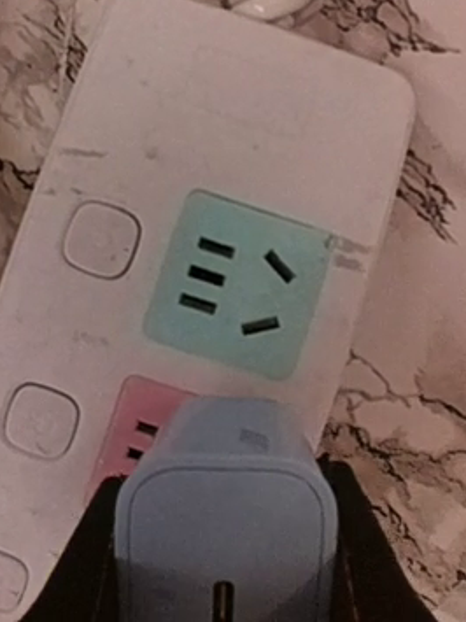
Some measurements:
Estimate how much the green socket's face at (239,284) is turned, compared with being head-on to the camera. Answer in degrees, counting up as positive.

0

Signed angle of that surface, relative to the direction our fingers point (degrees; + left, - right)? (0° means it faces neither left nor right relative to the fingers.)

-3

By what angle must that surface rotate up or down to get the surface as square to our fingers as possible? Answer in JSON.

{"turn": "down", "degrees": 35}

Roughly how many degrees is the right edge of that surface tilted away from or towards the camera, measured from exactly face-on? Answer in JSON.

{"direction": "away", "degrees": 6}

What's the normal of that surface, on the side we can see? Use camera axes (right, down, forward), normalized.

x=0.10, y=0.04, z=-0.99

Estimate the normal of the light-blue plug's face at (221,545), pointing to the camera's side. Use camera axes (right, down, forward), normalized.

x=-0.01, y=0.01, z=-1.00

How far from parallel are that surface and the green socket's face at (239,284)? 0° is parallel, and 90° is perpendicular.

6 deg

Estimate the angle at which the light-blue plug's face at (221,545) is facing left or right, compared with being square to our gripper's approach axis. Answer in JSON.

{"direction": "left", "degrees": 4}

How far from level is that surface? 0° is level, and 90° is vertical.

7 deg

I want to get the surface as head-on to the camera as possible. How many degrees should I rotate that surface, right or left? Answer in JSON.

{"turn": "right", "degrees": 2}

